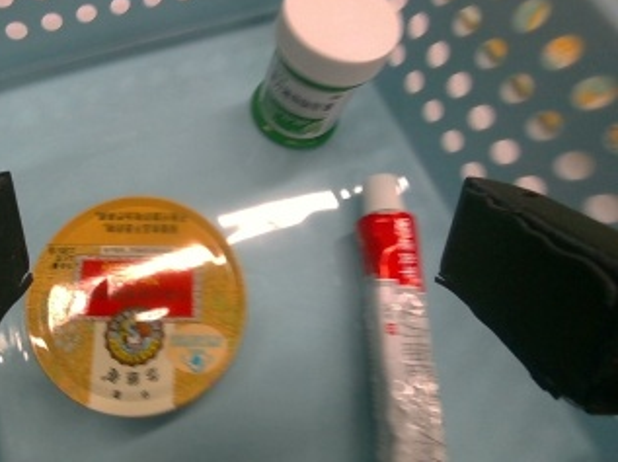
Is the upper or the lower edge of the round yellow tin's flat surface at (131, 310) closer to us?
Lower

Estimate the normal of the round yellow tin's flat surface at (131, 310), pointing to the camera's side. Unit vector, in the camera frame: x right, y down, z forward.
(0.29, -0.33, -0.90)

